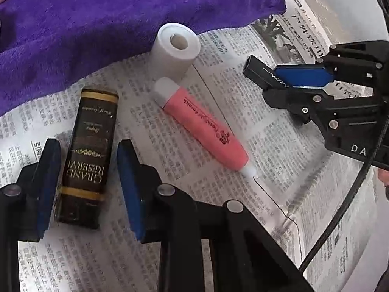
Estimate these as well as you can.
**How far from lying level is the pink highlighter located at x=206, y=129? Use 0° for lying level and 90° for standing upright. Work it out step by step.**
Ends: left x=155, y=82; right x=253, y=177
Axis, right to left (right, down, forward): [-0.71, -0.68, -0.18]
Up: [0.43, -0.30, -0.85]
Result: 3°

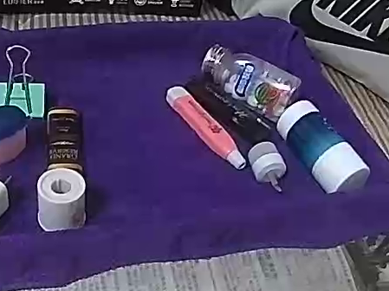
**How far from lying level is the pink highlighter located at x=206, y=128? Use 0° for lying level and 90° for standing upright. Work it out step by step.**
Ends: lower x=243, y=167; upper x=168, y=89
Axis, upper to lower (right, down, forward): [0.60, 0.64, -0.48]
Up: [0.17, -0.74, -0.65]
Result: 3°

